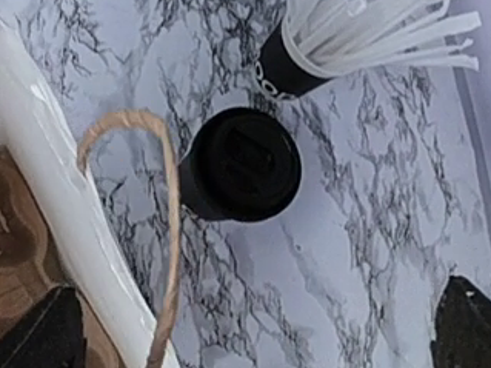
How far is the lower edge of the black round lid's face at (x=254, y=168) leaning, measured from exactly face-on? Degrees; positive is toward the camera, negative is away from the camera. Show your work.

Normal (right, down, forward): x=0.39, y=-0.17, z=-0.90
Result: 12

